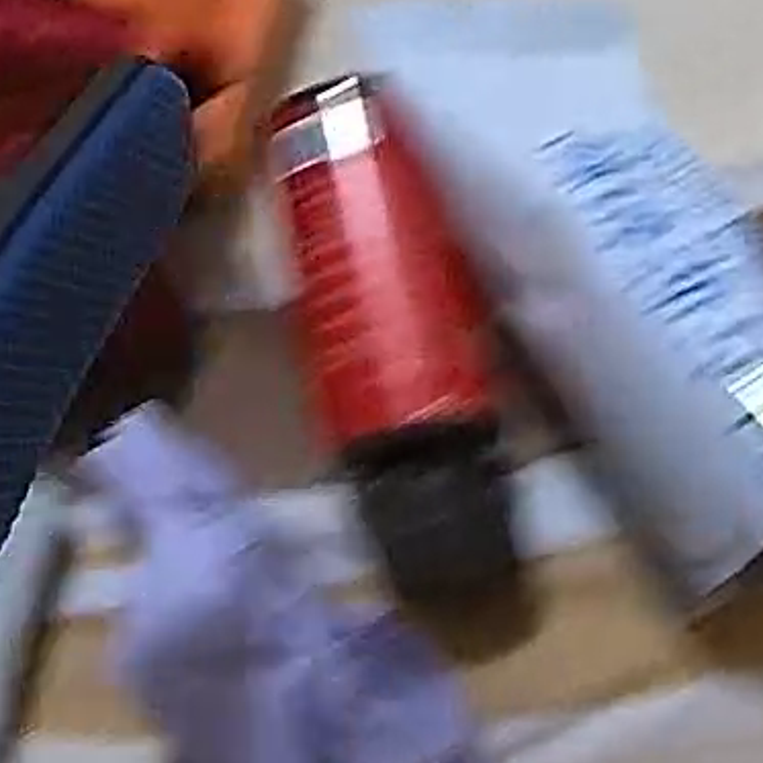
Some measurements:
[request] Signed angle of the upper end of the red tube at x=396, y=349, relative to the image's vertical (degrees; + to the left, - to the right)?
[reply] 16
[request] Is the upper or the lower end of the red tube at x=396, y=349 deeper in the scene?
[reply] the upper end
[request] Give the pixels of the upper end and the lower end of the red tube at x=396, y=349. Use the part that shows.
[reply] x=323, y=82 and x=479, y=610
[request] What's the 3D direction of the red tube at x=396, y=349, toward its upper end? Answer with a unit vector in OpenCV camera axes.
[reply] (-0.25, -0.94, 0.23)
